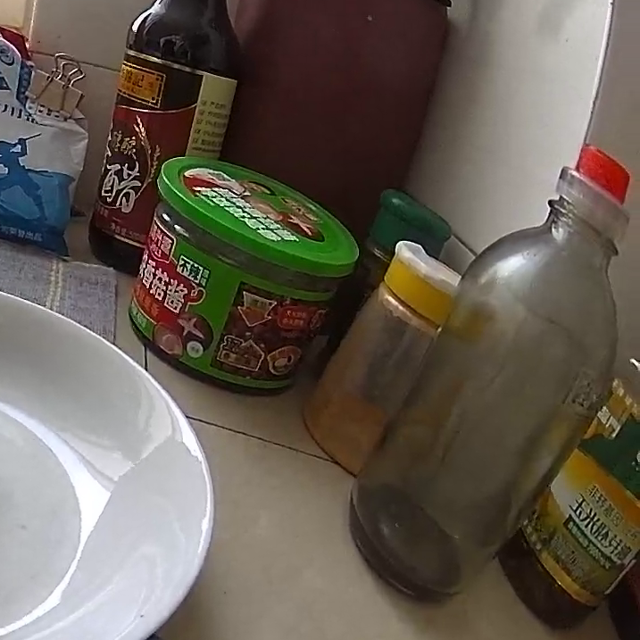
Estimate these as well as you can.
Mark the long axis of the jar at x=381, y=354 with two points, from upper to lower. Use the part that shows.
x=434, y=255 and x=322, y=451
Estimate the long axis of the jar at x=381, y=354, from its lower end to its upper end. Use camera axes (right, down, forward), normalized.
[0.48, -0.83, -0.29]
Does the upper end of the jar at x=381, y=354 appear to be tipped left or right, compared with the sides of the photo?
Right.
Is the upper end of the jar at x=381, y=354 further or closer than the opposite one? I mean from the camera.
Closer.
